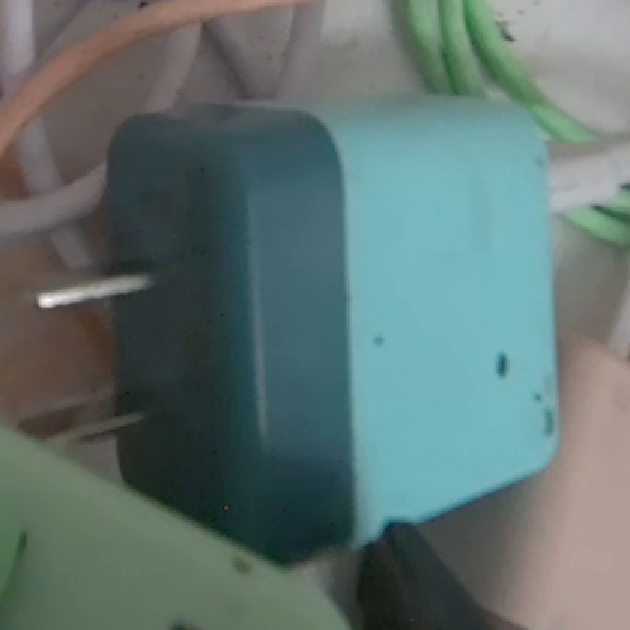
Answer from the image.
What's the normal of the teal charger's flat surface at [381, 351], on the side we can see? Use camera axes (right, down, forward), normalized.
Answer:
[0.62, 0.17, -0.76]
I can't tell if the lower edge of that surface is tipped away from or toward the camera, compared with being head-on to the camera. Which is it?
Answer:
Away from the camera.
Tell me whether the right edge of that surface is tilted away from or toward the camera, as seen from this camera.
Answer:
Away from the camera.
